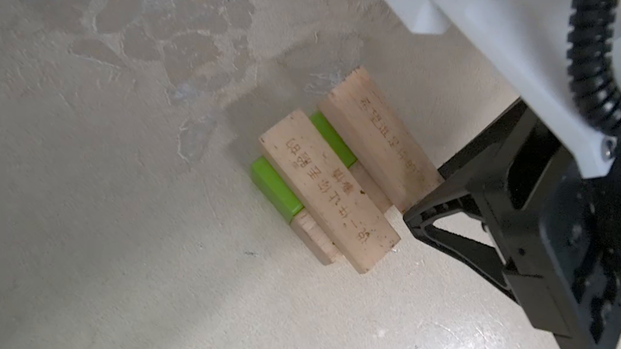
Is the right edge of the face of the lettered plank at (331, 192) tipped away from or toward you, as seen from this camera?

away

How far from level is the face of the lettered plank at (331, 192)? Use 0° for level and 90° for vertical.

0 deg

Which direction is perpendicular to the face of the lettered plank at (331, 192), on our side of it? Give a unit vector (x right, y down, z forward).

[0.11, -0.24, -0.96]

